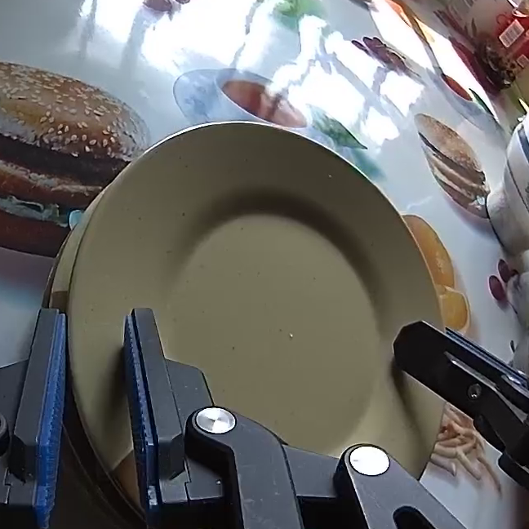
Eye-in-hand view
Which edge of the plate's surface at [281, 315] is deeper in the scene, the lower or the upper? upper
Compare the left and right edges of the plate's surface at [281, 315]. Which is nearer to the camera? left
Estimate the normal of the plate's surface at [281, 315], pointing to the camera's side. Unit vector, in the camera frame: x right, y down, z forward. [0.55, -0.30, -0.78]
